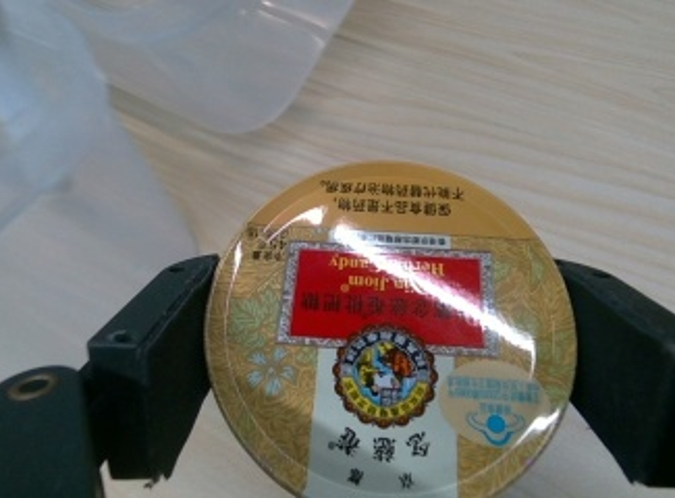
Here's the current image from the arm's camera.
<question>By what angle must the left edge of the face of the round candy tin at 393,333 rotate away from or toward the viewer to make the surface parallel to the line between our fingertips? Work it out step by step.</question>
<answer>Normal (right, down, forward): x=-0.02, y=-0.37, z=-0.93
Line between the fingertips: x=1.00, y=0.01, z=0.01
Result: turn it toward the viewer by 2°</answer>
